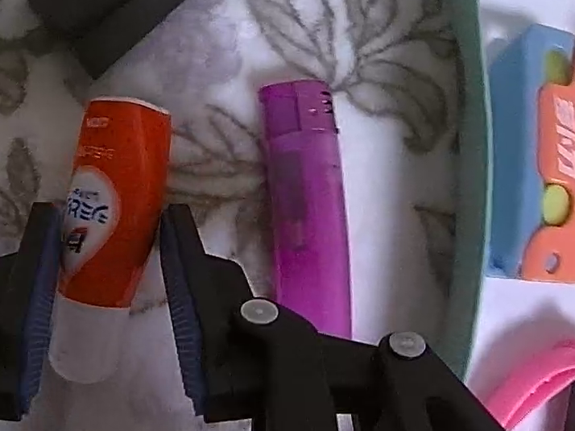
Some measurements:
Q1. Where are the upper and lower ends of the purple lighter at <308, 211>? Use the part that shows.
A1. <291, 81> and <316, 342>

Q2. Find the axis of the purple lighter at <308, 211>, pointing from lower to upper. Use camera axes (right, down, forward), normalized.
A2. [-0.11, -0.99, -0.01]

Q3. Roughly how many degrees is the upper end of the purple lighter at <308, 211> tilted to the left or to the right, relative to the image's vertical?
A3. to the left by 6°

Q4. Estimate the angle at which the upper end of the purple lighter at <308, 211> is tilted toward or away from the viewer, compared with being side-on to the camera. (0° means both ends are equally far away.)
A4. toward the viewer by 1°

